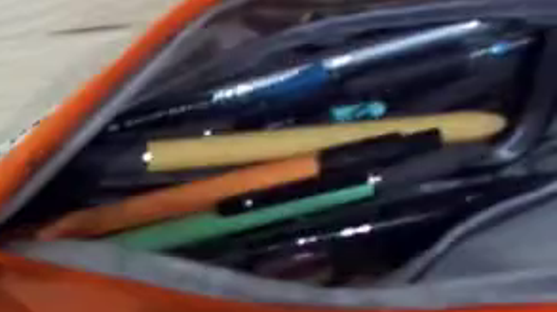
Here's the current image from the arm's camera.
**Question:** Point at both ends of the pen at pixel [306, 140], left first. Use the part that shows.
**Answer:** [143, 161] and [507, 114]

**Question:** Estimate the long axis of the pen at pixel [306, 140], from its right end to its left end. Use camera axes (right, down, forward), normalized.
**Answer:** [-0.94, 0.08, -0.33]

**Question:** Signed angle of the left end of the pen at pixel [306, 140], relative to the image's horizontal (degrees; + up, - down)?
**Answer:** -7

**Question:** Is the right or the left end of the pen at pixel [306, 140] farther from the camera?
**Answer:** the right end

